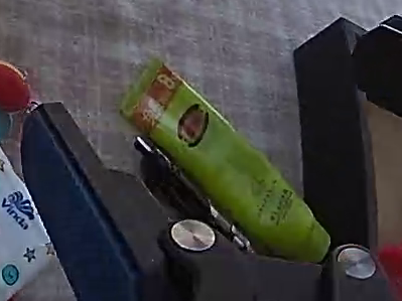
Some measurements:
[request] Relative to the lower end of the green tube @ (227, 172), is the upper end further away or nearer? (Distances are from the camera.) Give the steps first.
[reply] Ends: upper (133, 79); lower (316, 266)
Axis, lower to upper (right, down, forward): [-0.70, -0.67, -0.25]
Result: Nearer.
